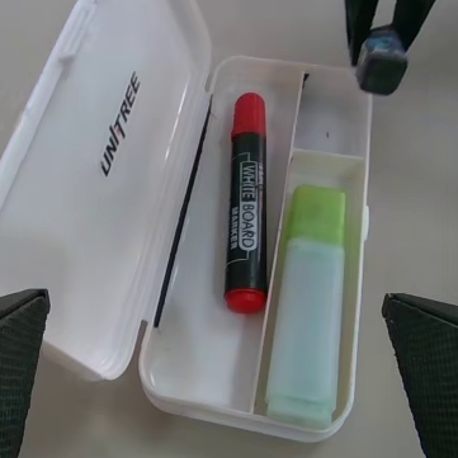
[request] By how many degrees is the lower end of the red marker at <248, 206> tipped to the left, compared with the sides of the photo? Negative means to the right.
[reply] 1
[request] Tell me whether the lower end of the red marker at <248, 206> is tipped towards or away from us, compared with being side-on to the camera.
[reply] Towards
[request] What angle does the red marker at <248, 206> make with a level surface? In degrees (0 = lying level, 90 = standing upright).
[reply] 1 deg
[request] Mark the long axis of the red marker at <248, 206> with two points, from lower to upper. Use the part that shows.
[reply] <247, 314> and <249, 93>
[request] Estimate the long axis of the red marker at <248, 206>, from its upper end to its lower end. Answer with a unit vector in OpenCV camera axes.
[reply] x=-0.02, y=0.85, z=-0.53
